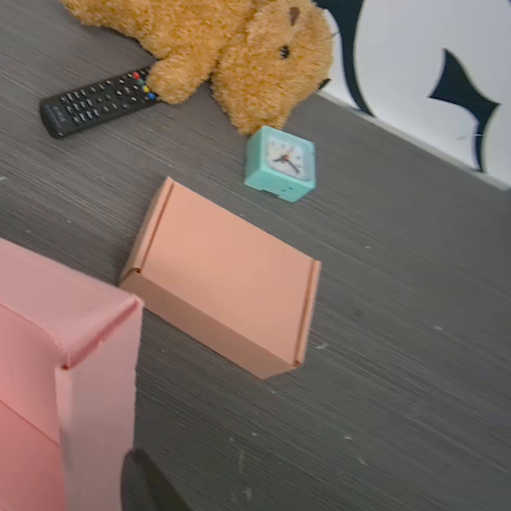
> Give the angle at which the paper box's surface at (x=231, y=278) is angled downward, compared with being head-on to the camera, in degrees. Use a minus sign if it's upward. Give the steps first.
Normal (right, down, forward): x=0.57, y=-0.38, z=-0.73
Result: -24
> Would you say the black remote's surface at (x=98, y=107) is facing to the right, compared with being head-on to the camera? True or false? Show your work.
Normal (right, down, forward): x=0.63, y=-0.37, z=-0.68
Result: true
